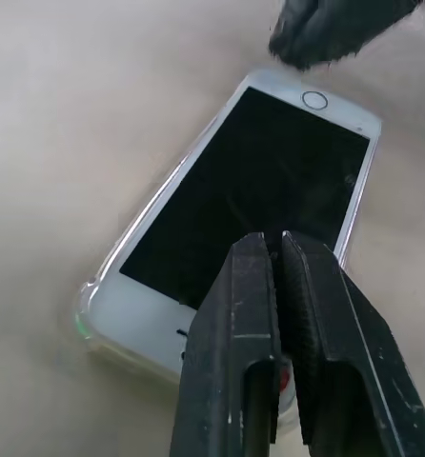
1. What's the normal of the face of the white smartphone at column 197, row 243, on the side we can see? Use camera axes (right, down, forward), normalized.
x=0.15, y=-0.58, z=-0.80
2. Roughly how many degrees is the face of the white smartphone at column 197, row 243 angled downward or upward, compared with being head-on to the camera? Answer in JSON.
{"direction": "up", "degrees": 34}
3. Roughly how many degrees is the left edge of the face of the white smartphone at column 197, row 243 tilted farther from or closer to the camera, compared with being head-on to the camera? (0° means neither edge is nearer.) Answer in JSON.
{"direction": "closer", "degrees": 8}
